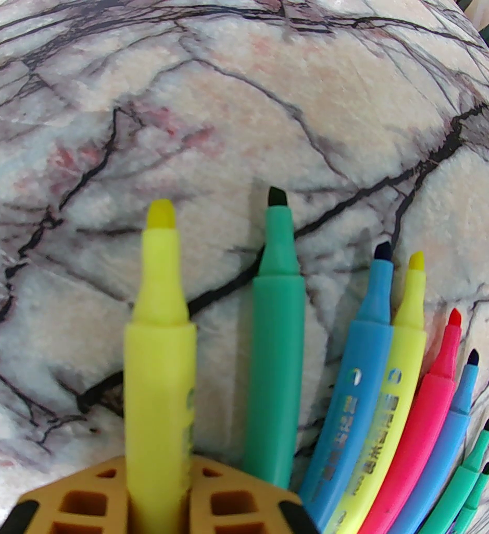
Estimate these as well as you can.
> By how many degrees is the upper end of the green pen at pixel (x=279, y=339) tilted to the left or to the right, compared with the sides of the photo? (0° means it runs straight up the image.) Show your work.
Ends: upper (x=276, y=187); lower (x=264, y=488)
Result: Right by 2 degrees
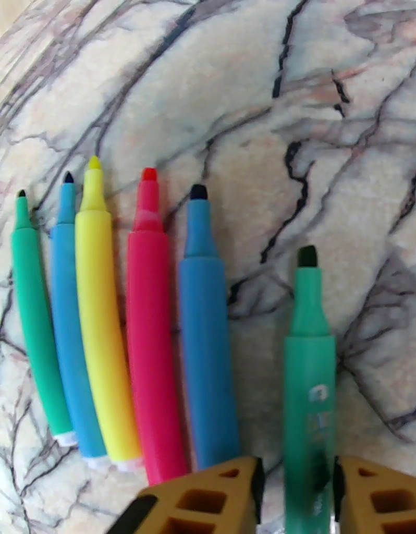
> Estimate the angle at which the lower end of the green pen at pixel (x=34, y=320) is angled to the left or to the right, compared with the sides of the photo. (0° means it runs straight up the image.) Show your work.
Ends: lower (x=70, y=445); upper (x=24, y=189)
Result: Right by 10 degrees
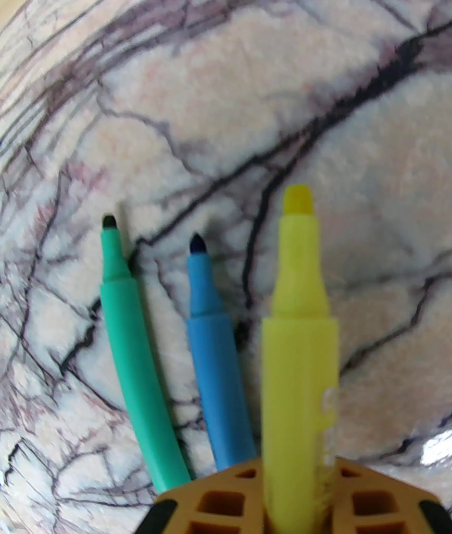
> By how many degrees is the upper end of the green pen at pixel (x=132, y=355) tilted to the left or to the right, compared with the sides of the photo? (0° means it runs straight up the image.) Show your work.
Ends: upper (x=109, y=215); lower (x=176, y=489)
Result: Left by 14 degrees
